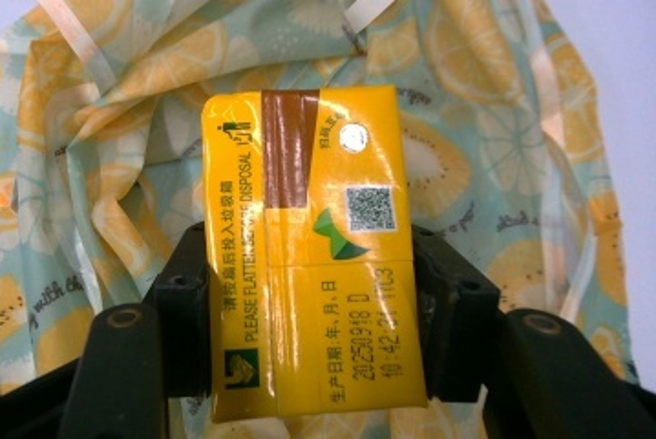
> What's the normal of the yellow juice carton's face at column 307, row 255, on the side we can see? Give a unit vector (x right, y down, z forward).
x=0.10, y=-0.15, z=-0.98
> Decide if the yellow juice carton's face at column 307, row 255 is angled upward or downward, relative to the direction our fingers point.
up
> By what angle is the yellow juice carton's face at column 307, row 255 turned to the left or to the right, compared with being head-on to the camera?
right by 3°
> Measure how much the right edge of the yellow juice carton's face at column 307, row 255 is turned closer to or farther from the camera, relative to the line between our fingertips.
closer by 3°
